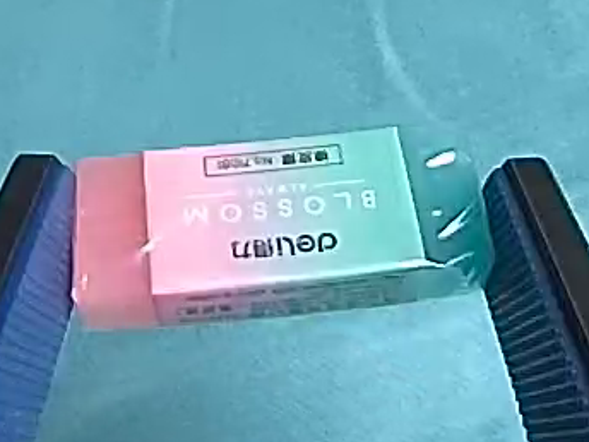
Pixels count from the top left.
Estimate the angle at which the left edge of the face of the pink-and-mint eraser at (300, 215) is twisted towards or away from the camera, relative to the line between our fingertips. 0 degrees.
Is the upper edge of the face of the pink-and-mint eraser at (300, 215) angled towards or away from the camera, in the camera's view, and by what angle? 27 degrees away from the camera.
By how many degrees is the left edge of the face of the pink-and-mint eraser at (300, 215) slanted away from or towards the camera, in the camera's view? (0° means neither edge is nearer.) 1 degree towards the camera.
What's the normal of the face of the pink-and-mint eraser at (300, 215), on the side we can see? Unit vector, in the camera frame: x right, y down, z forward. x=0.01, y=-0.44, z=-0.90
